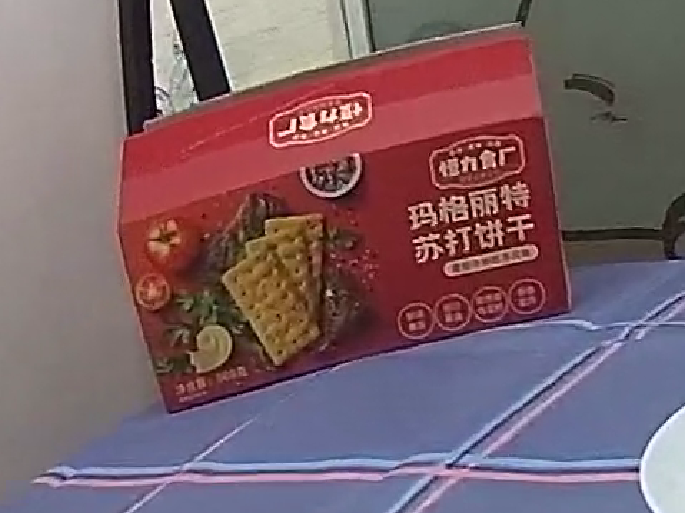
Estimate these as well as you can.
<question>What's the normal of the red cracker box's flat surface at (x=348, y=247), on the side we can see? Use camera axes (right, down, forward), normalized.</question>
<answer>(-0.11, 0.15, -0.98)</answer>
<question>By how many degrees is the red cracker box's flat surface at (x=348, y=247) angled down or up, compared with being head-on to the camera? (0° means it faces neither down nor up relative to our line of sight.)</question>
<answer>Down by 8°.</answer>
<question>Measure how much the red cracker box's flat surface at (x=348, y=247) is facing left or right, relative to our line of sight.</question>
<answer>Left by 6°.</answer>
